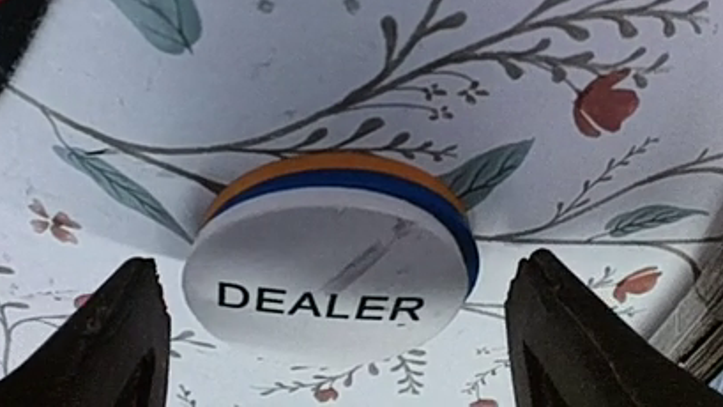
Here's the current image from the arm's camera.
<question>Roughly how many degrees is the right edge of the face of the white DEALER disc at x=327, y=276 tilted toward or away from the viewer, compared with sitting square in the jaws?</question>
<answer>0°.</answer>
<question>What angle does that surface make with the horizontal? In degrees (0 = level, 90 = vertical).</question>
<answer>5°.</answer>
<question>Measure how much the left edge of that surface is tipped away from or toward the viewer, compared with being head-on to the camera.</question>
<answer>Toward by 1°.</answer>
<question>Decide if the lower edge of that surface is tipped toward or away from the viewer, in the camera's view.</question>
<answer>Away.</answer>
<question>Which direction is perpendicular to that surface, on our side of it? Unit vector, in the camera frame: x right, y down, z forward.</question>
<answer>x=0.05, y=0.65, z=-0.76</answer>
